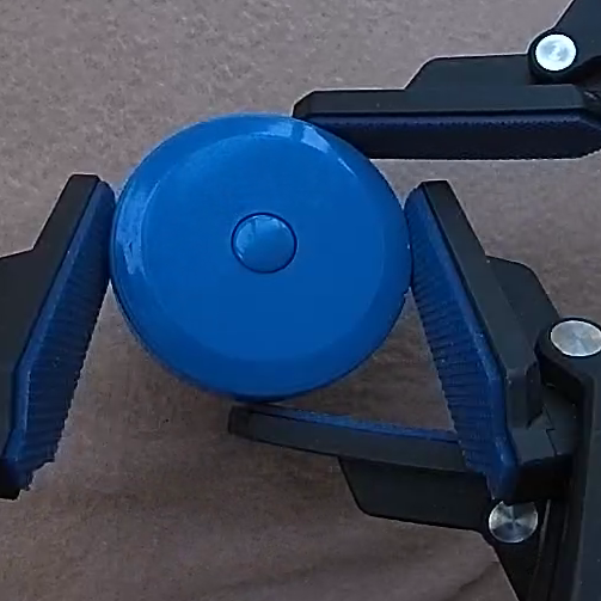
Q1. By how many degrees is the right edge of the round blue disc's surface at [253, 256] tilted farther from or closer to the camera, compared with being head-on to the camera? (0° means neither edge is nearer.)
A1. farther from the camera by 4 deg

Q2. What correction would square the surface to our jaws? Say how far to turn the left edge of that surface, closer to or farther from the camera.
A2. turn it farther from the camera by 4 deg

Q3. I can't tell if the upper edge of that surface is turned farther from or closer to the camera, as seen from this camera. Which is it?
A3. farther from the camera

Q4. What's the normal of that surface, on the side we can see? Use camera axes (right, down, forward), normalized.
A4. x=0.13, y=-0.14, z=-0.98

